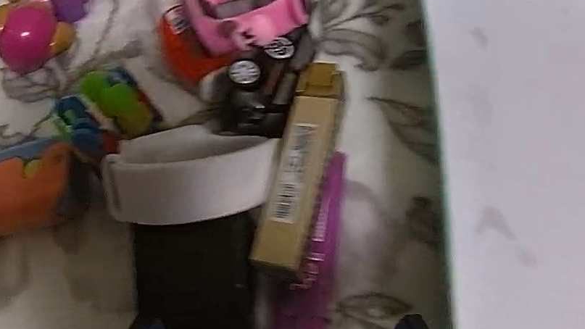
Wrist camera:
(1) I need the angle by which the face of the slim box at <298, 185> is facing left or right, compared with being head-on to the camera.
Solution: 8° left.
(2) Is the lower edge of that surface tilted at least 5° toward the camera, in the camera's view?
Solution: Yes.
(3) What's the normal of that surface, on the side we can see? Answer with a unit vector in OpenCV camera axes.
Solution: (-0.13, -0.46, -0.88)
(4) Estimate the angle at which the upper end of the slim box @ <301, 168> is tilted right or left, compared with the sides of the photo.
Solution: 13° right.
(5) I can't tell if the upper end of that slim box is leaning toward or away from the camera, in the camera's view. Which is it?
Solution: Away.
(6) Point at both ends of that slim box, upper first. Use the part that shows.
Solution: <326, 62> and <275, 274>
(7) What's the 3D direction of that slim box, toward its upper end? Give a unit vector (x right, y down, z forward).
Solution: (0.22, -0.87, 0.43)
